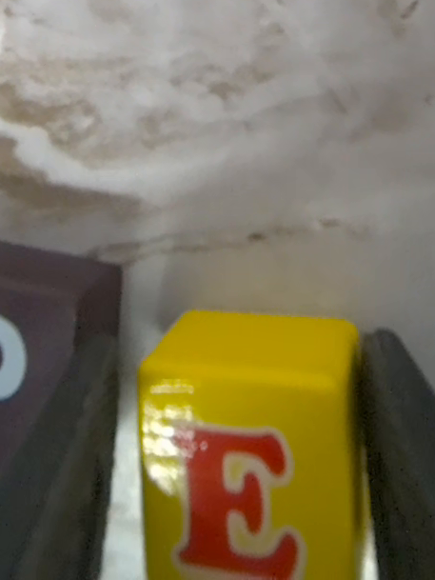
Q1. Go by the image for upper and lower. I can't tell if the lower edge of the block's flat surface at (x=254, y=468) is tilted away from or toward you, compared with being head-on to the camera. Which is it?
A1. Away.

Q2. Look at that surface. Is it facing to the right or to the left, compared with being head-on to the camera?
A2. Left.

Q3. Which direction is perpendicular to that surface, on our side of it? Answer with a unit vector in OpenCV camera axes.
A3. (-0.22, 0.29, -0.93)

